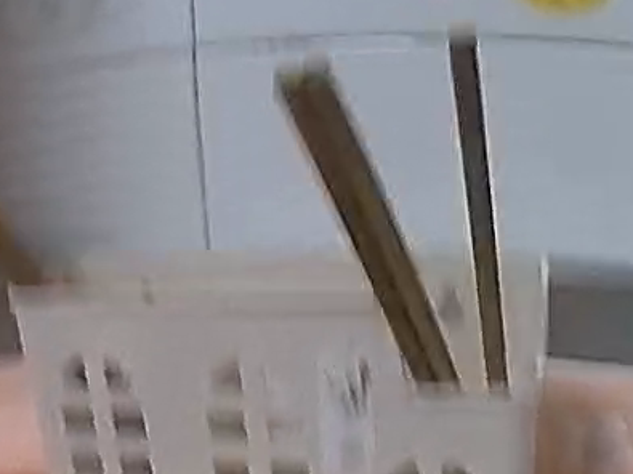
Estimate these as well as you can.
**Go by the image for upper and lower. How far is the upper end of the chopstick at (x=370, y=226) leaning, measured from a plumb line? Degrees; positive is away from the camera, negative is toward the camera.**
-26

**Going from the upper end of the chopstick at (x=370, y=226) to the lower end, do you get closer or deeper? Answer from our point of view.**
Deeper.

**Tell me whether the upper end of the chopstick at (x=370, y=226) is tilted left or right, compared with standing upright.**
Left.

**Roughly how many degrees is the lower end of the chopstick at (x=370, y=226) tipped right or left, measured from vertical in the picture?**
Right by 24 degrees.

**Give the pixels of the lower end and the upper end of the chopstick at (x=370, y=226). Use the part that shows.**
(x=441, y=391) and (x=296, y=64)

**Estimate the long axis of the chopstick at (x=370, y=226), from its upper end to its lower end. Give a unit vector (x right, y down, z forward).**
(0.35, 0.73, 0.59)

